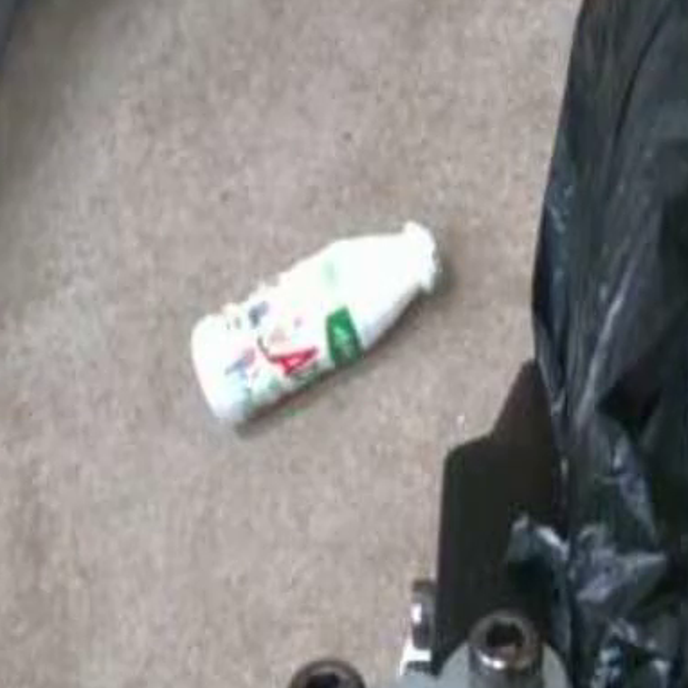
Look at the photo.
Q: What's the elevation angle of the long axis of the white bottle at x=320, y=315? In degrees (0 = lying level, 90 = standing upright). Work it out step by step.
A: Ends: left x=202, y=389; right x=435, y=243
Axis, right to left (right, down, forward): [-0.90, 0.43, -0.09]
Up: [-0.27, -0.60, -0.75]
Result: 3 degrees
